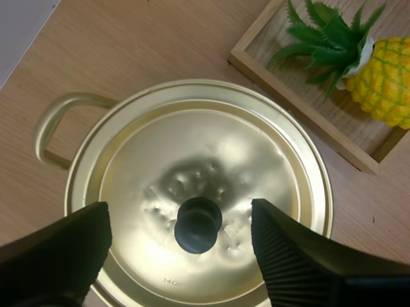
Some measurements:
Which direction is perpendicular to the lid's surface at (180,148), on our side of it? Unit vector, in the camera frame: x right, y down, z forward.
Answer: x=-0.04, y=0.08, z=-1.00
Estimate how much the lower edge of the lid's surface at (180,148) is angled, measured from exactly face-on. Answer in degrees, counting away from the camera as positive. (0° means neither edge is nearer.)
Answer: 4
